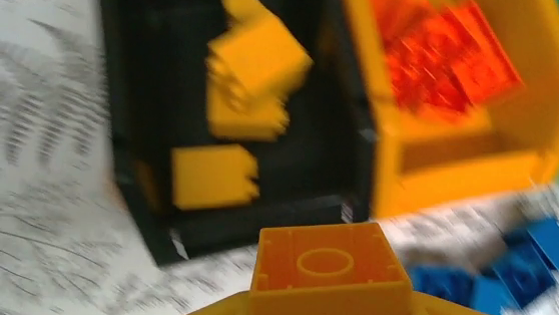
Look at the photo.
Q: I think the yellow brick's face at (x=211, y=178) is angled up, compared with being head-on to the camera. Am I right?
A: Yes
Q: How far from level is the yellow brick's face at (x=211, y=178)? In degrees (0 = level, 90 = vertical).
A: 1°
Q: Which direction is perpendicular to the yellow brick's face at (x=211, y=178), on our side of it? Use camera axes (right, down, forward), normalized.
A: (0.04, -0.24, -0.97)
